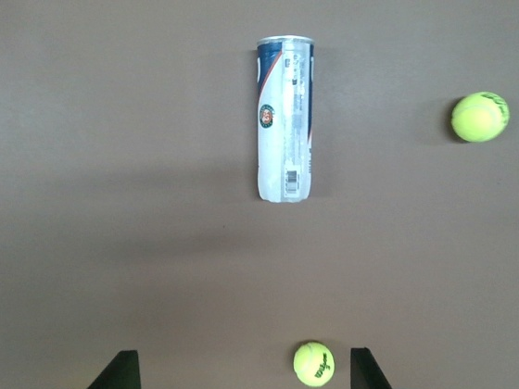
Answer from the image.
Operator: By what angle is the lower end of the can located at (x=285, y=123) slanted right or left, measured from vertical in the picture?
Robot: 1° left
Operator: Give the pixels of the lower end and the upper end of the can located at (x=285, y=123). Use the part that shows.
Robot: (x=283, y=202) and (x=286, y=35)
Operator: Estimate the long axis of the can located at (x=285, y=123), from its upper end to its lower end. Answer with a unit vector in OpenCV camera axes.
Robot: [0.00, 0.98, 0.22]
